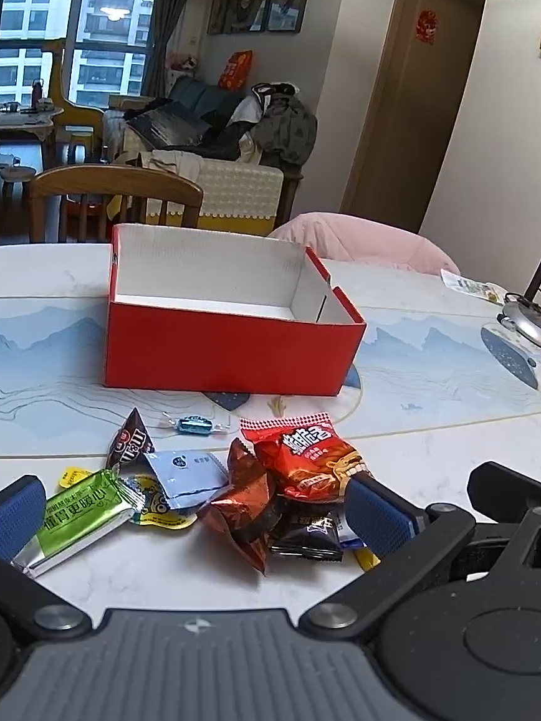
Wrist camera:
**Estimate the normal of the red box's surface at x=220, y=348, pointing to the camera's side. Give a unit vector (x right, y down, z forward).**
(0.22, 0.66, -0.71)

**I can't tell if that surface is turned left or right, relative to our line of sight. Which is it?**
Right.

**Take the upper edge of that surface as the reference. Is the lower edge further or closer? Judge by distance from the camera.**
Further.

